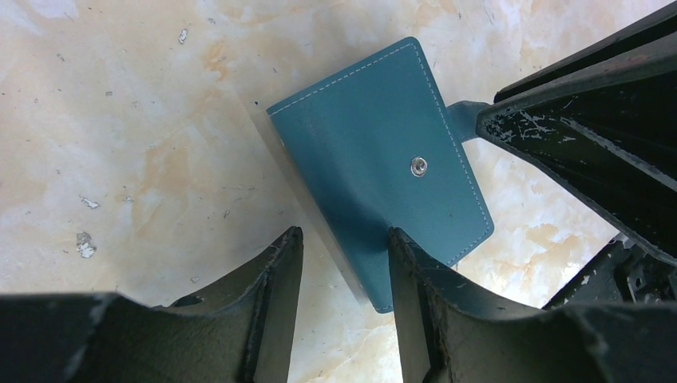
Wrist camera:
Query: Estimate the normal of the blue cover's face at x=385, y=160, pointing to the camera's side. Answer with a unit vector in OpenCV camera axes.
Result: (0.27, 0.12, -0.95)
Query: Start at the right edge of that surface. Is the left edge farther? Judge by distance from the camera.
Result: nope
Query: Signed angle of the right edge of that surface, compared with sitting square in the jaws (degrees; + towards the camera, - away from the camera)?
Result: -17
